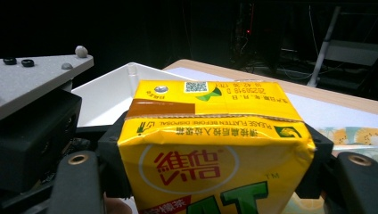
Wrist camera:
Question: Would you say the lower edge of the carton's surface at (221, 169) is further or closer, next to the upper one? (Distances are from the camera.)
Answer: further

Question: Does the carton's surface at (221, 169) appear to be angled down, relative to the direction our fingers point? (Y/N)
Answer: Y

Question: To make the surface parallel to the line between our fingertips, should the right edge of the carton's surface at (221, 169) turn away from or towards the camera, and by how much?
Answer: 0°

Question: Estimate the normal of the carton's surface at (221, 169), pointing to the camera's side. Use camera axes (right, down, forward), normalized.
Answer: [0.00, 0.56, -0.83]

